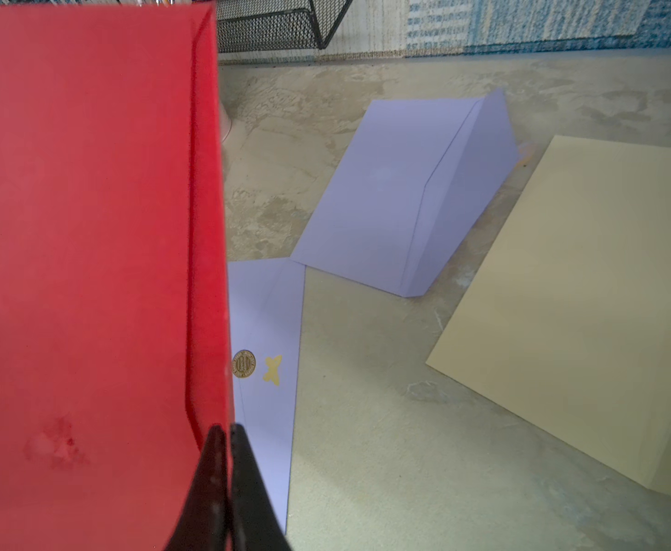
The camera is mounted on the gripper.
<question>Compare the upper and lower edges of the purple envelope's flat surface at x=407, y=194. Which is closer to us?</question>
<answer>lower</answer>
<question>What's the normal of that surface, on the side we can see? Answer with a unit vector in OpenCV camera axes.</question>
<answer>x=-0.15, y=-0.48, z=-0.86</answer>
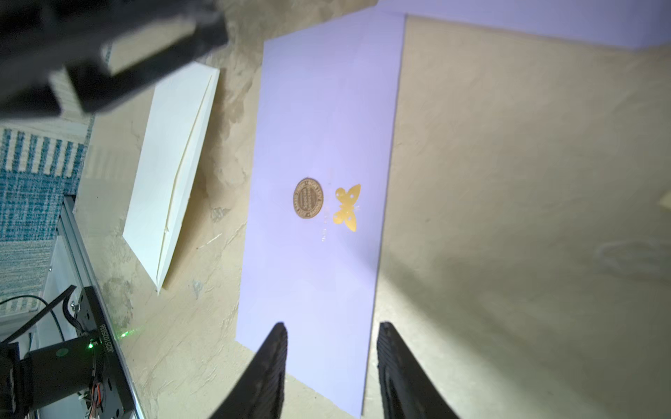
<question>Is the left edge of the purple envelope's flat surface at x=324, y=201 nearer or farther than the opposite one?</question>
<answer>farther</answer>
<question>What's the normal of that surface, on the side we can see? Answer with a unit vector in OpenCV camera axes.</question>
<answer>x=-0.50, y=-0.03, z=-0.87</answer>
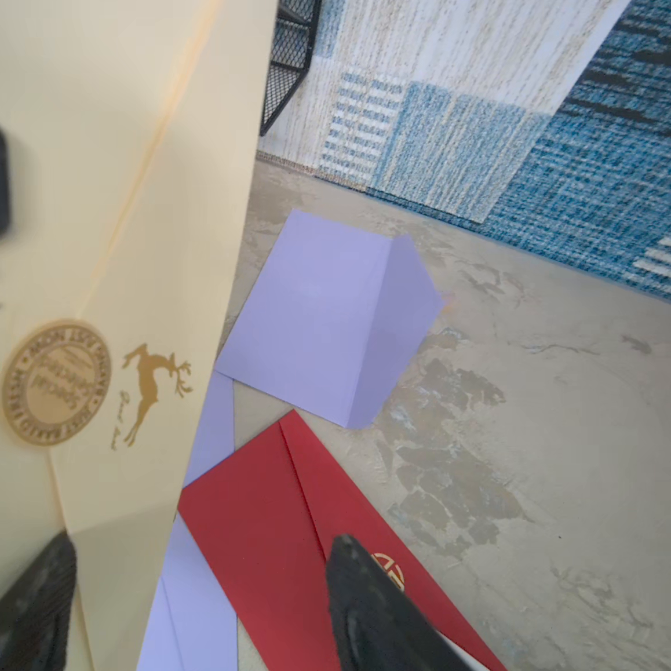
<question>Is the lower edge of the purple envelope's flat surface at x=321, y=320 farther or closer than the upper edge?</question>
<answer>closer</answer>
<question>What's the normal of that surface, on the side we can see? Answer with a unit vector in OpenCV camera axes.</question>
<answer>x=0.27, y=-0.60, z=-0.75</answer>
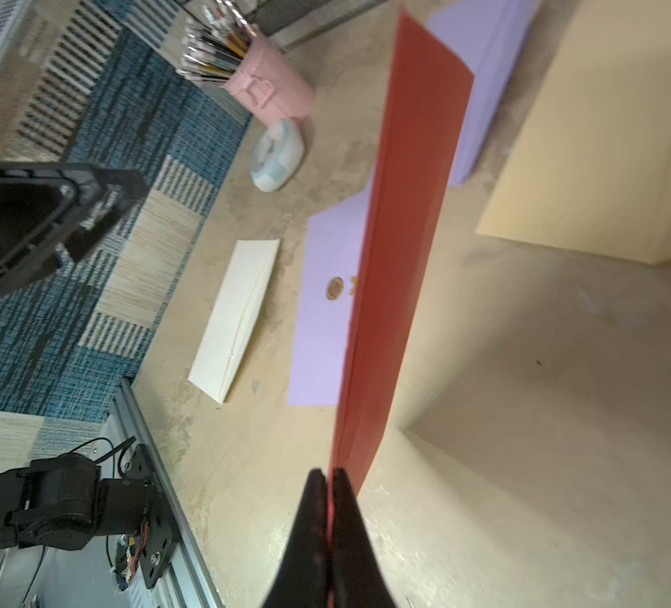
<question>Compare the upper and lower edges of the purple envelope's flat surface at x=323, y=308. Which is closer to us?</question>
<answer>lower</answer>
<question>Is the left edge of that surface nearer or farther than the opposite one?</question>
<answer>farther</answer>
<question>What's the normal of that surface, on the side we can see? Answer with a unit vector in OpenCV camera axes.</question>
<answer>x=-0.64, y=-0.33, z=-0.69</answer>
